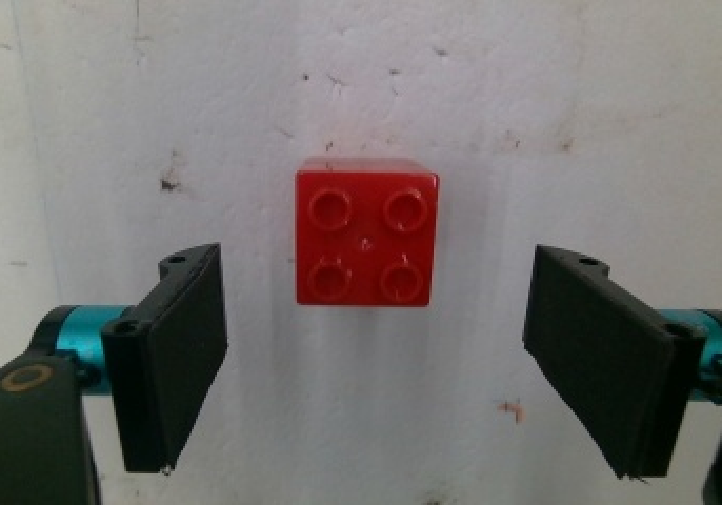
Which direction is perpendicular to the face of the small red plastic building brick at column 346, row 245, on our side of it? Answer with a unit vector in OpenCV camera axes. [0.02, 0.26, -0.97]
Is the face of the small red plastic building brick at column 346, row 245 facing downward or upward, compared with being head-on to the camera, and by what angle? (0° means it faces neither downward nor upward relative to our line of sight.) 14 deg down
